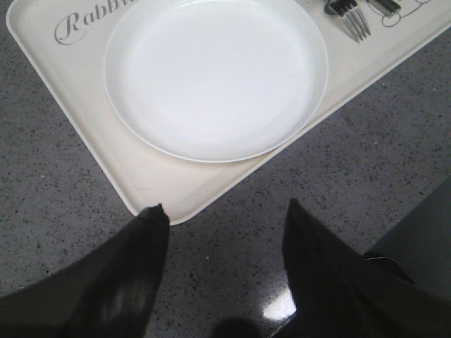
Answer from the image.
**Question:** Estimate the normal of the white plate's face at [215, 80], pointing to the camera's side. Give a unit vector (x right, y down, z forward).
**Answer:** [-0.01, -0.33, -0.94]

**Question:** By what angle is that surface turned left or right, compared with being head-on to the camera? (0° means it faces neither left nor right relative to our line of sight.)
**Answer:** 2 degrees left

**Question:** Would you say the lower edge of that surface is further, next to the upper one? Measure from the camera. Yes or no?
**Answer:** no

